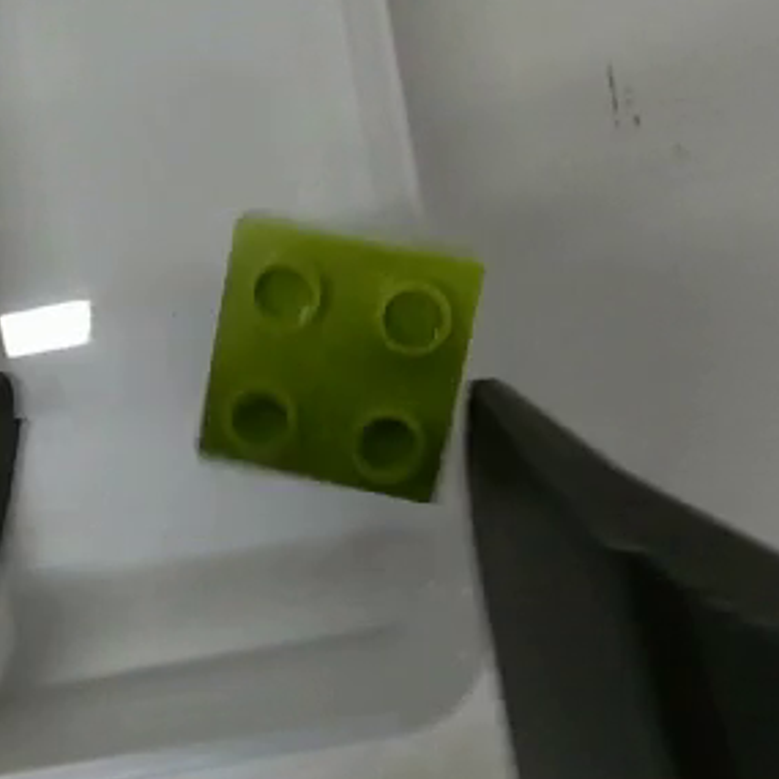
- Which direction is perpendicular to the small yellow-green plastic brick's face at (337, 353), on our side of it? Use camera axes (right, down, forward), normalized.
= [0.11, 0.17, -0.98]
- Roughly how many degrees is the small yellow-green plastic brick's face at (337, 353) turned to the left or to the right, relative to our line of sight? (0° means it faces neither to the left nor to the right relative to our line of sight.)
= 4° right.
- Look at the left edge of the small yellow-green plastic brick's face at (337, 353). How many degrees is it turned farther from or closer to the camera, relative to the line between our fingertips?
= 1° closer.
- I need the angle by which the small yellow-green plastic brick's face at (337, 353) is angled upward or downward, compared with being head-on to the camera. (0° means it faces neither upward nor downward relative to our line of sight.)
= 8° down.
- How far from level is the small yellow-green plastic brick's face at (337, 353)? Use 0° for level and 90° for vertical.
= 4°.
